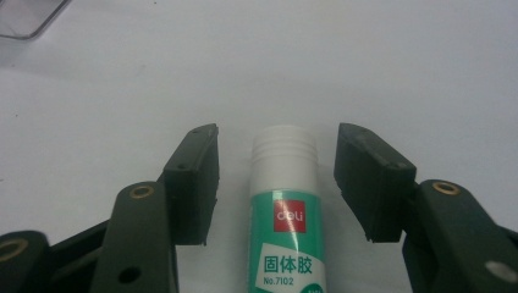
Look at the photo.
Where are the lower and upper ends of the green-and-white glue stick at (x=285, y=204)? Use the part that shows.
(x=287, y=292) and (x=283, y=126)
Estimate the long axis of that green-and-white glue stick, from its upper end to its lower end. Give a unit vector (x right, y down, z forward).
x=-0.03, y=0.86, z=-0.51
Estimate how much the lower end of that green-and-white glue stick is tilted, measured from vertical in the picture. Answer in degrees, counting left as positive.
-1
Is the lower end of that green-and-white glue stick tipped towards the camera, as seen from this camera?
Yes.
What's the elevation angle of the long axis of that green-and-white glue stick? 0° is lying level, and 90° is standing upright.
3°.
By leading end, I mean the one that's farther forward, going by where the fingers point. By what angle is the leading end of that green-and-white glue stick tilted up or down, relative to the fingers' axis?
Up by 41°.
